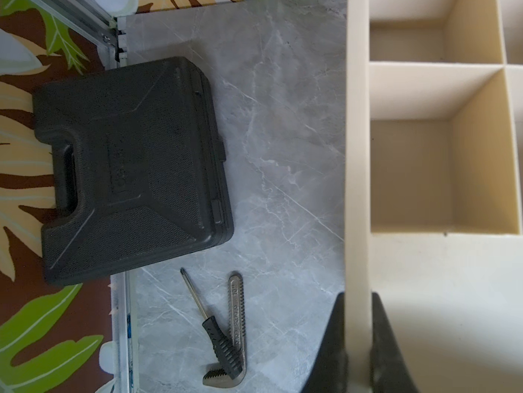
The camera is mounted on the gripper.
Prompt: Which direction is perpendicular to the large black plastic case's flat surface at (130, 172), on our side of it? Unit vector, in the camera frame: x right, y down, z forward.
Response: [-0.29, -0.07, -0.95]

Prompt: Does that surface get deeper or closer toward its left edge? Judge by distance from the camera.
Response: Deeper

